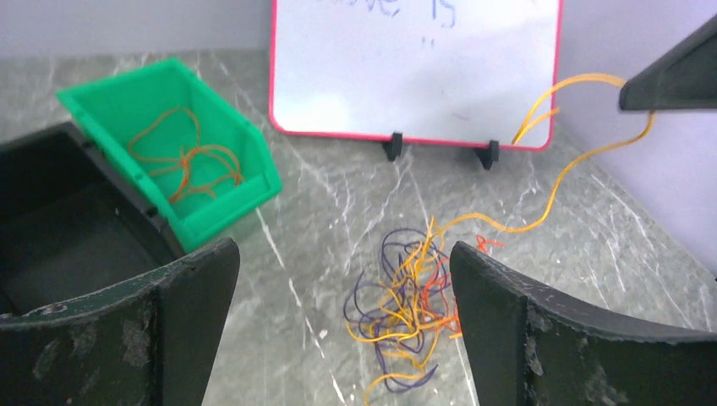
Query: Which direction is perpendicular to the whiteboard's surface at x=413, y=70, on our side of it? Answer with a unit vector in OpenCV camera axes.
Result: (0.22, 0.07, -0.97)
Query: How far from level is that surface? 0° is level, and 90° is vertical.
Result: 40 degrees
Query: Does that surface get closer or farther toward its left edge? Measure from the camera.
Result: closer
